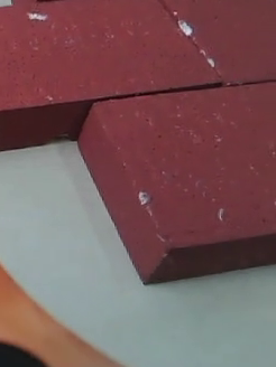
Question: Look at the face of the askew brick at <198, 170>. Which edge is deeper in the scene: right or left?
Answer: the right edge

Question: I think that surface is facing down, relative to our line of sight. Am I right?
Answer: nope

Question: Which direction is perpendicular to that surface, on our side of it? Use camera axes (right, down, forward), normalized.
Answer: (0.31, -0.55, -0.77)

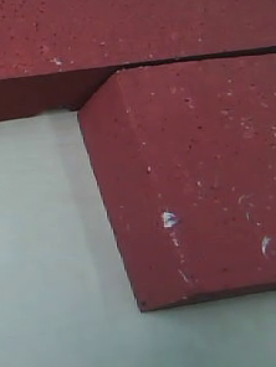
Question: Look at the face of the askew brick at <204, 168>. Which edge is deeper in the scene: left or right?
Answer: the right edge

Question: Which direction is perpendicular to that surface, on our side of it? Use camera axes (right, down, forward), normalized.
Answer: (0.42, -0.36, -0.83)

